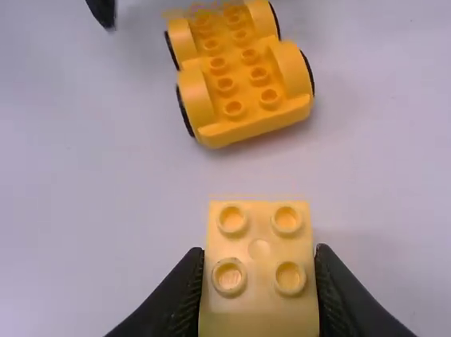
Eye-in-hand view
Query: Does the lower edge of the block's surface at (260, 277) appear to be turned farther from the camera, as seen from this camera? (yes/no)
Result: No
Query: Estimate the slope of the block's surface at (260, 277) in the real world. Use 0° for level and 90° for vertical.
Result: 6 degrees
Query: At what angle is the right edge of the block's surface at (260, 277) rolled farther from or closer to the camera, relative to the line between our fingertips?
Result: Closer to the camera by 1 degree
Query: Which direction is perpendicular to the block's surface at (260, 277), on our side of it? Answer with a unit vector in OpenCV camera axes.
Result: [-0.11, -0.49, -0.86]
